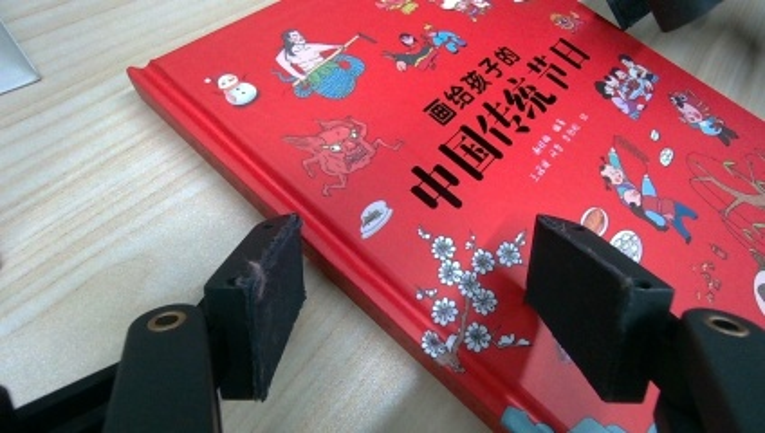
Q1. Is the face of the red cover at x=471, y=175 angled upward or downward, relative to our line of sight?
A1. Upward.

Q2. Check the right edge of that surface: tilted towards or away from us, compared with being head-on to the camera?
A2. Away from us.

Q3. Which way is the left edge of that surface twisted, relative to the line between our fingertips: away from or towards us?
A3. Towards us.

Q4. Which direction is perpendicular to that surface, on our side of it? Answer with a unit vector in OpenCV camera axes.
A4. x=0.17, y=-0.45, z=-0.88

